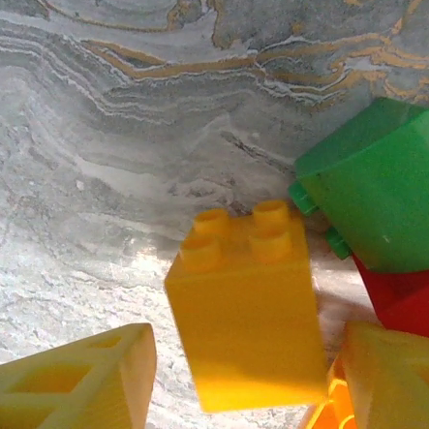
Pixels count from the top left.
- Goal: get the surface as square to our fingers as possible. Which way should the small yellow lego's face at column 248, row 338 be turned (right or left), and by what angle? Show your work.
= Normal (right, down, forward): x=-0.18, y=0.33, z=-0.93
Fingers: x=0.07, y=-0.47, z=0.88
Result: Turn it 6 deg right
